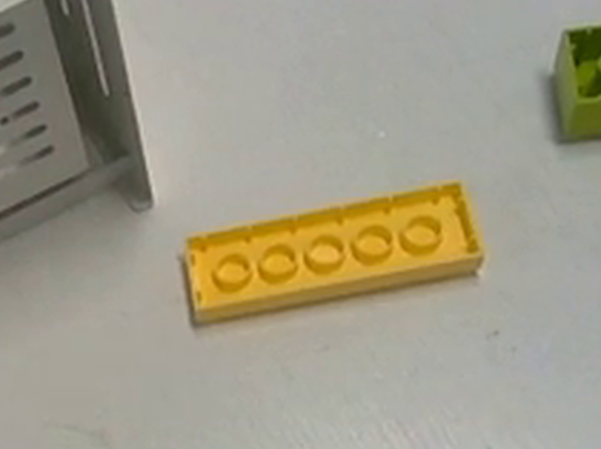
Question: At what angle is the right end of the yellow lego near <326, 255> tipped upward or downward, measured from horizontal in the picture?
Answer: up by 12°

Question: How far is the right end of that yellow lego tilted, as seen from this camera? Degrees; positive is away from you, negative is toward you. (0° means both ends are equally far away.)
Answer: 6

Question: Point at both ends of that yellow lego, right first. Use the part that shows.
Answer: <478, 224> and <188, 284>

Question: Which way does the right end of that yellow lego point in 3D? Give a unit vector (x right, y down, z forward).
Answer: x=0.98, y=-0.19, z=0.09

